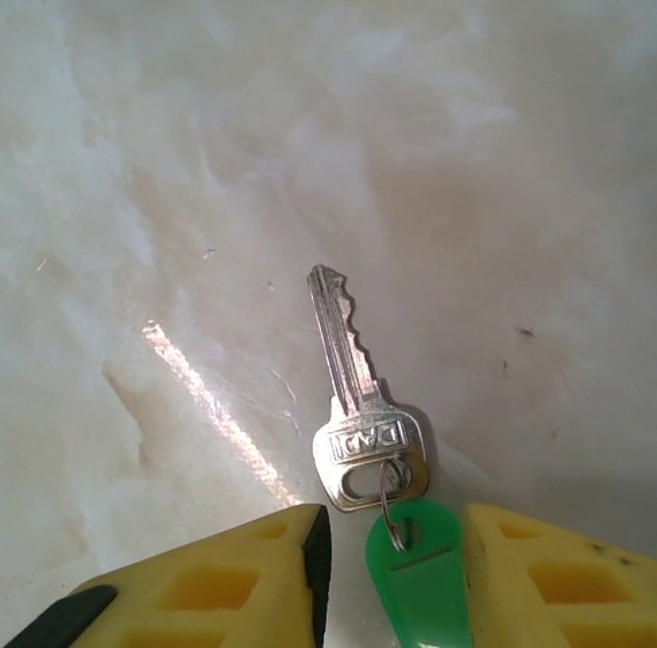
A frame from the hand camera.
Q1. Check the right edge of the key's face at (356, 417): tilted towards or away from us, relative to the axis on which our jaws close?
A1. towards

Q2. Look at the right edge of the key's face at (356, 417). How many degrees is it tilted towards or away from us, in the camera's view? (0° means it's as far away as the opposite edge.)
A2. towards by 14 degrees

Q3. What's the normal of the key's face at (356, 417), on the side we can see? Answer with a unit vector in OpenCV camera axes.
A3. [-0.29, -0.08, -0.96]

